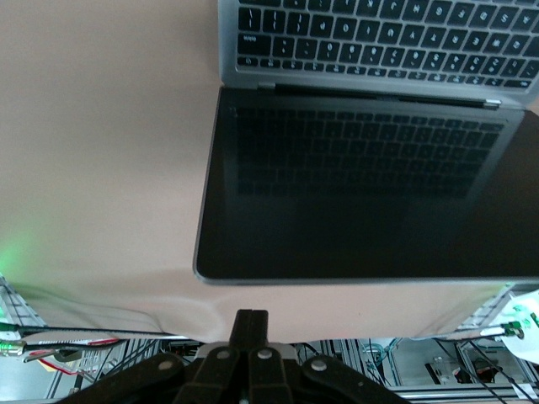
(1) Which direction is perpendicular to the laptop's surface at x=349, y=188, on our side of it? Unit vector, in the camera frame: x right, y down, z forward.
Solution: [0.10, -0.67, -0.73]
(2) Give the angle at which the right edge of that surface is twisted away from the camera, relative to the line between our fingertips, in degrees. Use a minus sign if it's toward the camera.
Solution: 7
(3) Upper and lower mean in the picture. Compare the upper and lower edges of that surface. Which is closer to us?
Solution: lower
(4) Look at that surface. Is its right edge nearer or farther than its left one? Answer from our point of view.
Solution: farther
